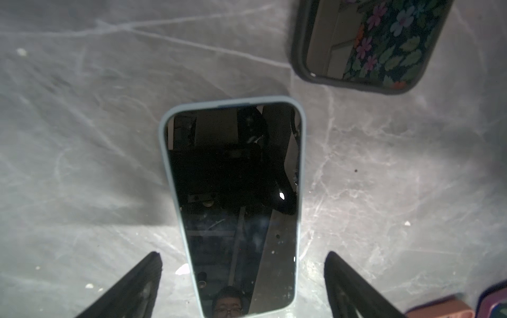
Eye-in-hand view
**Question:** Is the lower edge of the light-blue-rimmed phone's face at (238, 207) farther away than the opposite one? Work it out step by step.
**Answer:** Normal (right, down, forward): [0.20, 0.31, -0.93]
Result: yes

